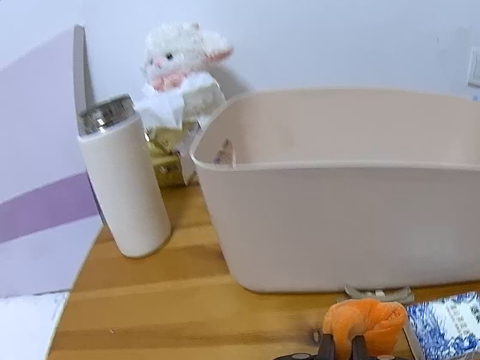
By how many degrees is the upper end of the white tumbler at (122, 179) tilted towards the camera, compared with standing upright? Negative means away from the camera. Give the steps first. Ends: upper (103, 102); lower (148, 254)
Axis, lower to upper (right, down, forward): (-0.13, -0.88, -0.45)
Up: (-0.16, -0.88, -0.46)
Result: 0
